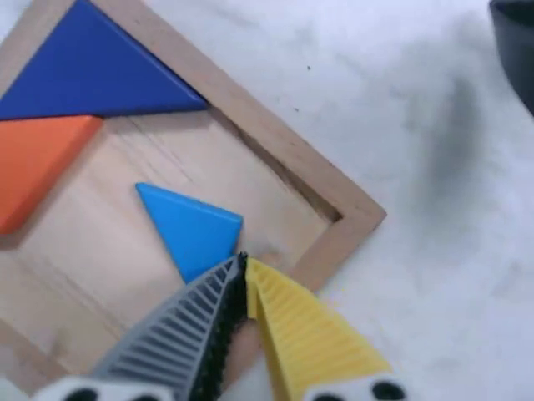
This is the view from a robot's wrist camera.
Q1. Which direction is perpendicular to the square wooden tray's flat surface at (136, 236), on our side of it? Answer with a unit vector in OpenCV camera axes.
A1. [-0.03, 0.07, -1.00]

